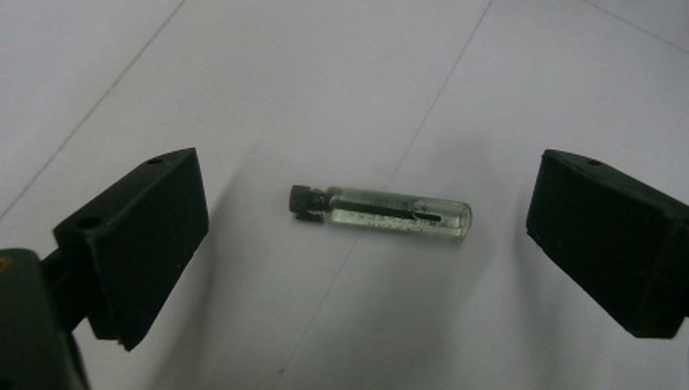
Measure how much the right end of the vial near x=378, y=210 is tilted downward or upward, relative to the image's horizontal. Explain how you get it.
Ends: right x=470, y=220; left x=289, y=200
Result: down by 6 degrees
